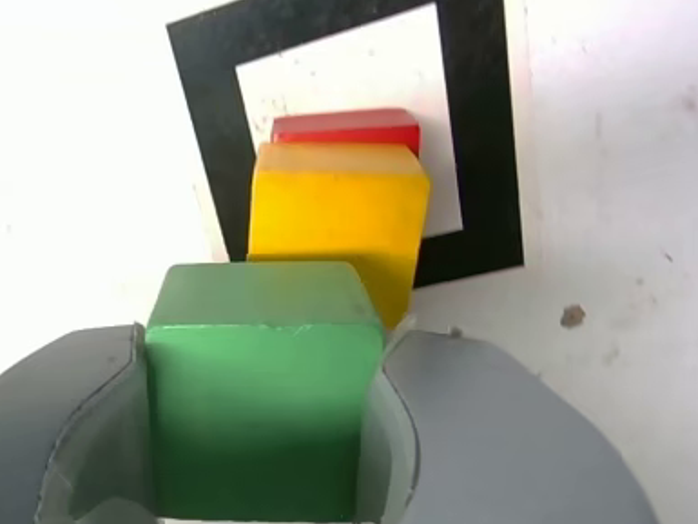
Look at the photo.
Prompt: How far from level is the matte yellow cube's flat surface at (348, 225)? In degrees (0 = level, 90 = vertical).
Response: 6 degrees

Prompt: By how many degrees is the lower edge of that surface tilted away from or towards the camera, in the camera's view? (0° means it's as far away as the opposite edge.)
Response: away by 10 degrees

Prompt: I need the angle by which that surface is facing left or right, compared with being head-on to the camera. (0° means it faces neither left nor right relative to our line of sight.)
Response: right by 5 degrees

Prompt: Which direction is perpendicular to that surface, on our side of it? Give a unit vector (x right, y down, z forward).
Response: x=0.08, y=0.21, z=-0.97

